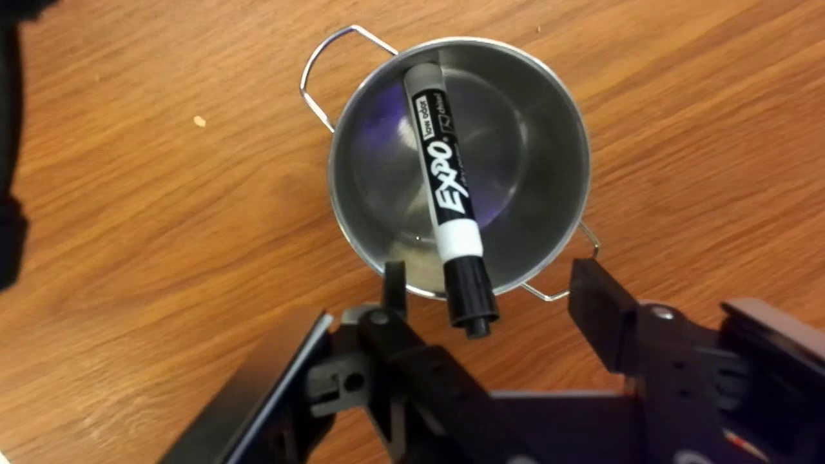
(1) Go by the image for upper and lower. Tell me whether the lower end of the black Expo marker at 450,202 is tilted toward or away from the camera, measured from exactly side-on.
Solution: Toward the camera
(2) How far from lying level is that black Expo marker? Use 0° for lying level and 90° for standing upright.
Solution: 29°
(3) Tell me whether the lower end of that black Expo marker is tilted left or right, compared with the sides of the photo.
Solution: Right
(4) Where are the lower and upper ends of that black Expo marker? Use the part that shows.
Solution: 478,337 and 421,64
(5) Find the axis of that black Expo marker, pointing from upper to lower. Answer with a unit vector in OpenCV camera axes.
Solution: [0.17, 0.95, -0.26]
